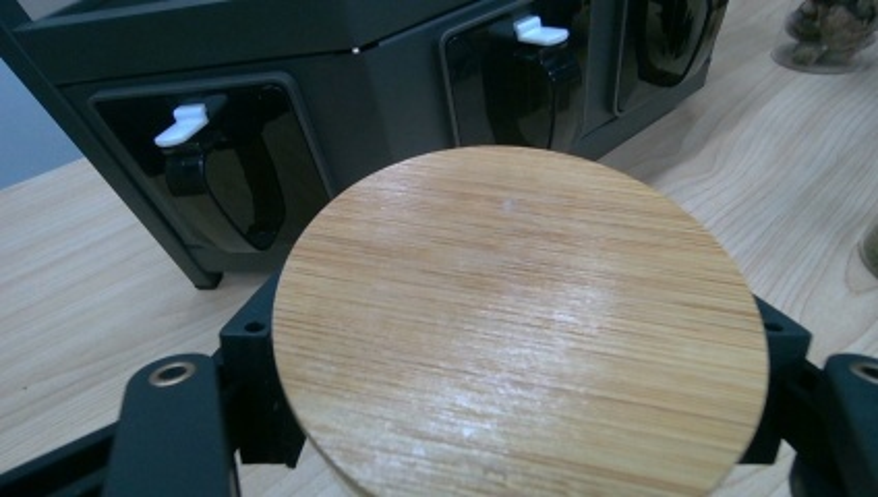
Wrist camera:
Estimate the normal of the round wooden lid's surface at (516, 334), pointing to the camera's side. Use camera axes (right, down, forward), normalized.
[-0.04, -0.63, -0.78]

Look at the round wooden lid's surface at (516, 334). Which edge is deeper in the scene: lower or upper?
Upper.

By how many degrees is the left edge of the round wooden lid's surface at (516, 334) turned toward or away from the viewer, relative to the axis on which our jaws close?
Away by 2 deg.

